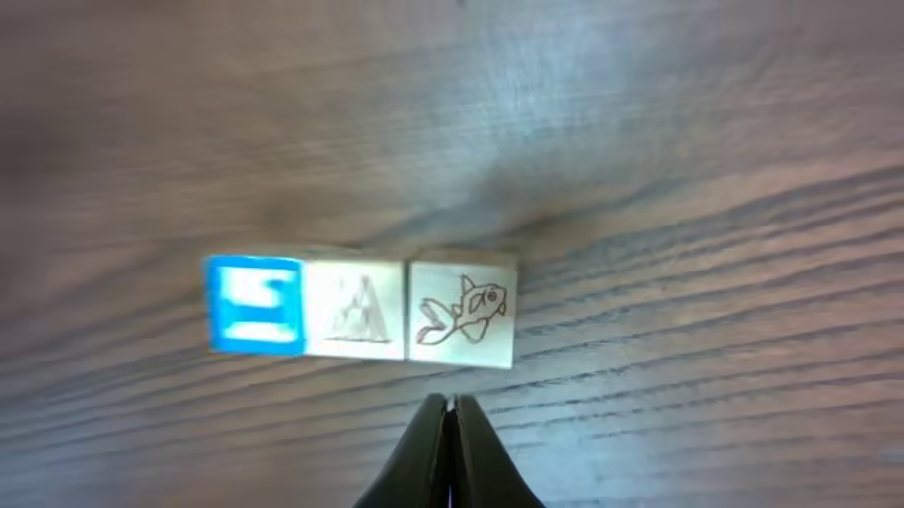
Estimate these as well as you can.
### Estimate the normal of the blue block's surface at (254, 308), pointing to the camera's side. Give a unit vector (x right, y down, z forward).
x=-0.14, y=0.14, z=-0.98

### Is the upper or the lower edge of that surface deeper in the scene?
the lower edge

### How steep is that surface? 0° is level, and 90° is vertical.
1°

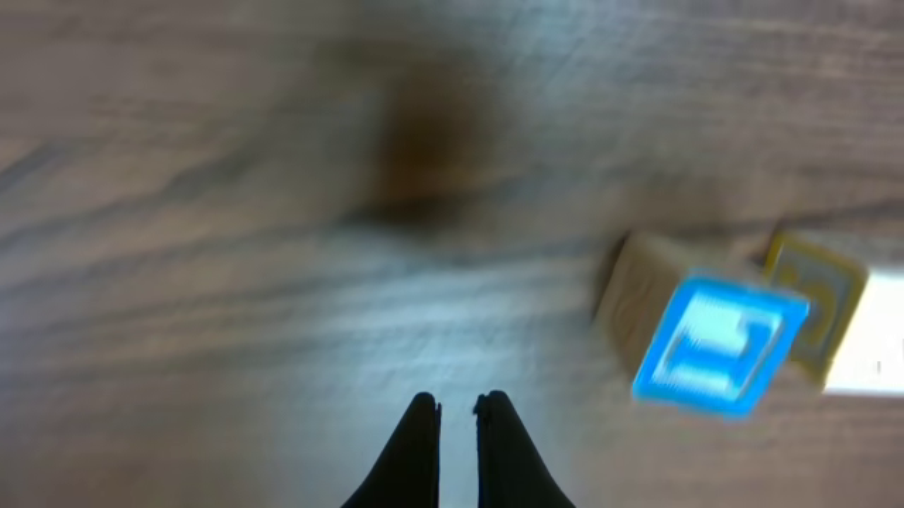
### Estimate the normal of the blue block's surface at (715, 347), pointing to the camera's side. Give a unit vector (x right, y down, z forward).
x=-0.04, y=0.31, z=-0.95

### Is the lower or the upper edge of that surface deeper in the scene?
the lower edge

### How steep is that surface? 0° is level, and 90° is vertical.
4°

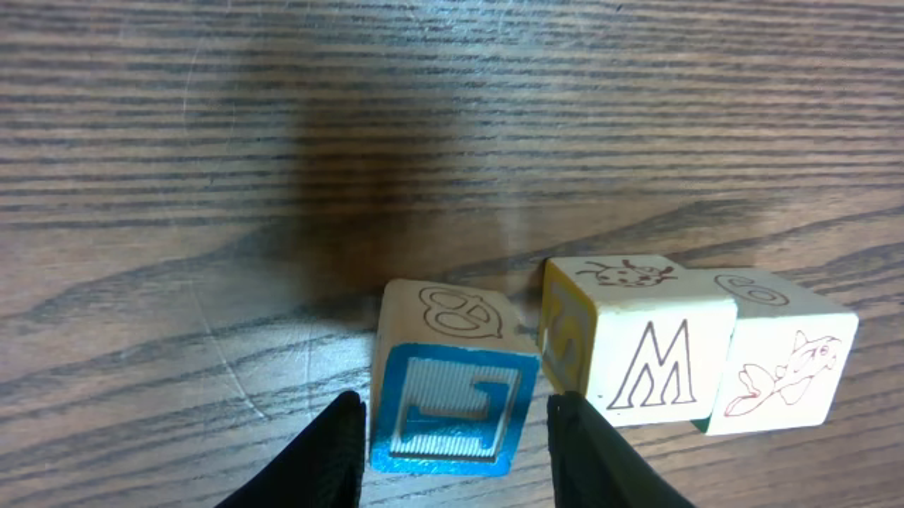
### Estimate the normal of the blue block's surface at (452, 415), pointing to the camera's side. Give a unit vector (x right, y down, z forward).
x=0.15, y=0.25, z=-0.96

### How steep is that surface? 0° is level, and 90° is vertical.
5°

